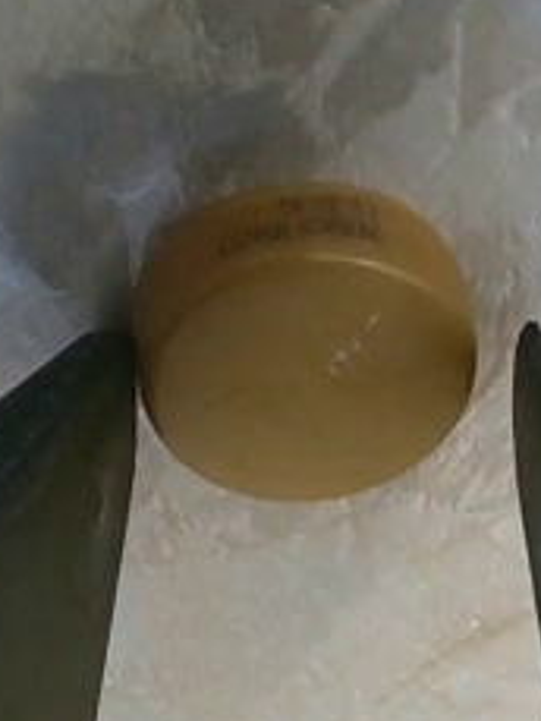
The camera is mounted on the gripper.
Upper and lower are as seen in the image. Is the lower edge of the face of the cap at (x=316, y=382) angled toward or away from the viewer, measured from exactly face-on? away from the viewer
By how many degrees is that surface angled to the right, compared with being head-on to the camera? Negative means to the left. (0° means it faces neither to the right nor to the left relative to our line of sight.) 5
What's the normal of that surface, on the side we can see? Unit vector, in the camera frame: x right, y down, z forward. (0.04, 0.62, -0.79)
